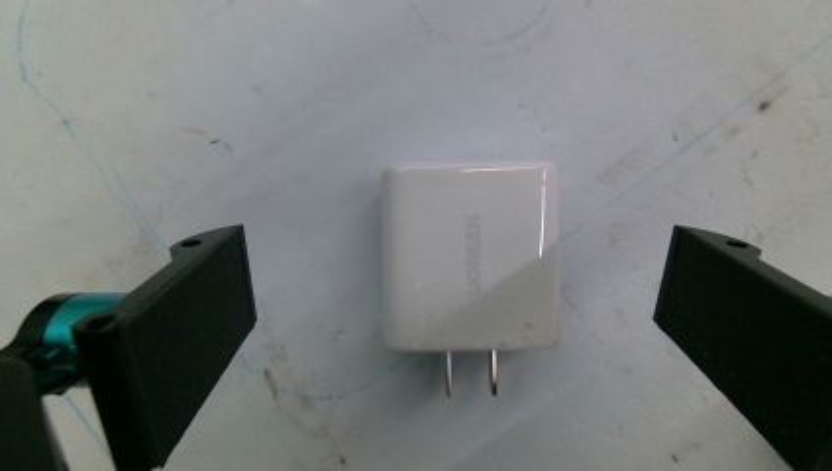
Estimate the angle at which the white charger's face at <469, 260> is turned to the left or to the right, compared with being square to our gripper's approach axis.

Left by 3 deg.

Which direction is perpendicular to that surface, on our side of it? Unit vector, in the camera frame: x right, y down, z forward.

(-0.05, -0.02, -1.00)

